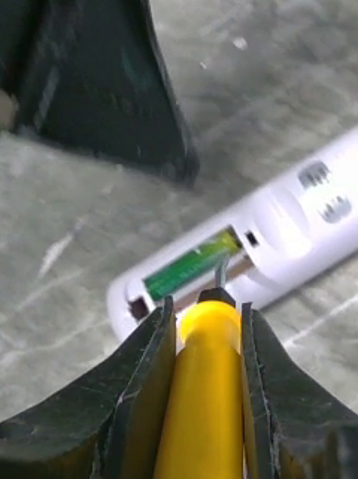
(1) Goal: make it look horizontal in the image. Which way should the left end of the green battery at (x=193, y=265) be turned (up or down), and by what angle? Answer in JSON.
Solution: {"turn": "up", "degrees": 32}
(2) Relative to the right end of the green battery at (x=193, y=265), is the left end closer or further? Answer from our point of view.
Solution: Further
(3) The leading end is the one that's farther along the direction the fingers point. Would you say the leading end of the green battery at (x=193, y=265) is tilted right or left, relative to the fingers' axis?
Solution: Right
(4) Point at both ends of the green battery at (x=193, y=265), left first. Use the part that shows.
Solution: (x=148, y=293) and (x=237, y=237)
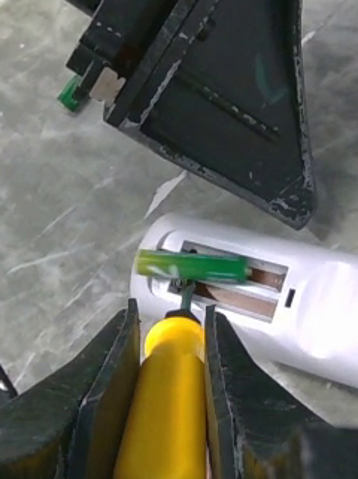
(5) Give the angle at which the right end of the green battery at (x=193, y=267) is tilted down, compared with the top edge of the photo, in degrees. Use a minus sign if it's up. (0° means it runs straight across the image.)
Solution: 5
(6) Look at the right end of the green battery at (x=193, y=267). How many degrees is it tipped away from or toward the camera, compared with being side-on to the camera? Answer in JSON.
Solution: {"direction": "toward", "degrees": 15}
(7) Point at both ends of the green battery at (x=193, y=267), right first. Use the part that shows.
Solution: (x=250, y=271) and (x=136, y=262)
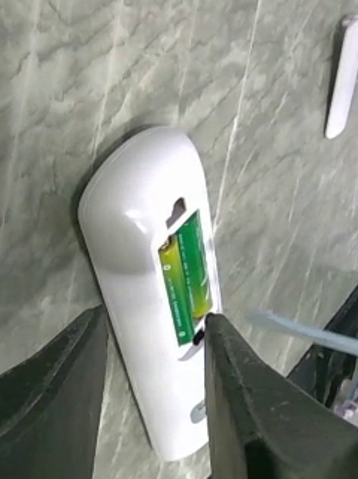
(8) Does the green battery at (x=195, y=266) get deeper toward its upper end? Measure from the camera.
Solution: No
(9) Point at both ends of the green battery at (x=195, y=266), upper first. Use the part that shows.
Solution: (x=186, y=213) and (x=204, y=319)
